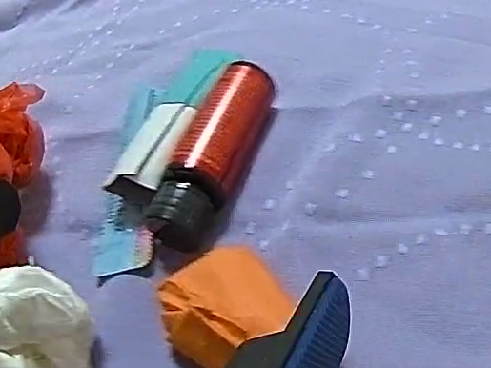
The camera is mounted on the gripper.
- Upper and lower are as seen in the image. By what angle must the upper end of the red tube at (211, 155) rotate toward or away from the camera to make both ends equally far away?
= turn it 31° toward the camera
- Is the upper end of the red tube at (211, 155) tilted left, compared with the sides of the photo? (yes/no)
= no
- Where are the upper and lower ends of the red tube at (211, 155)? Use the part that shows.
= (255, 65) and (171, 247)
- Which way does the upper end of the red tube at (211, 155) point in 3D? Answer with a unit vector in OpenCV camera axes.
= [0.34, -0.80, 0.49]
